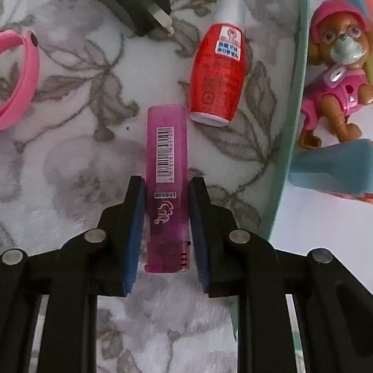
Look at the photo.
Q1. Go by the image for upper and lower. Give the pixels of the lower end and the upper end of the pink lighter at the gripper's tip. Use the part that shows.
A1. [169, 272] and [165, 105]

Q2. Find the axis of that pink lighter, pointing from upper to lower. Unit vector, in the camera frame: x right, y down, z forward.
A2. x=0.04, y=0.99, z=-0.09

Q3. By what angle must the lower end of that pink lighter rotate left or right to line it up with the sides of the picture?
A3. Turn it left by 1°.

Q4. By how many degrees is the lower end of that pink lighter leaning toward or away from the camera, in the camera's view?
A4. Toward by 5°.

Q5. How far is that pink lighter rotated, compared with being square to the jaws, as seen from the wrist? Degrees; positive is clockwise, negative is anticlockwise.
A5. -2

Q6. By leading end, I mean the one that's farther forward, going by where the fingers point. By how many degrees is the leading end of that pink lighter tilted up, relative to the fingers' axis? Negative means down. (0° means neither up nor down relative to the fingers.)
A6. 54

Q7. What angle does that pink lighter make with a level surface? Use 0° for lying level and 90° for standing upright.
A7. 9°.

